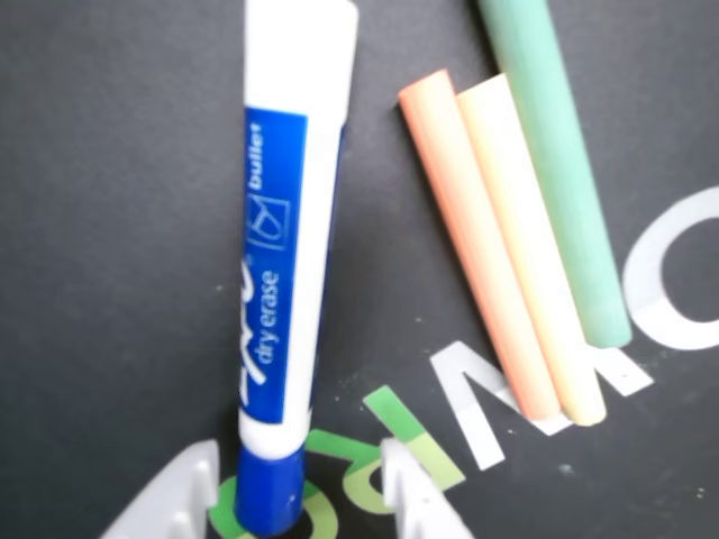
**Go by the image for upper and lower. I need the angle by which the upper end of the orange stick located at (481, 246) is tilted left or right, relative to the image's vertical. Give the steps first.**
Ends: upper (421, 79); lower (543, 418)
Result: 20° left

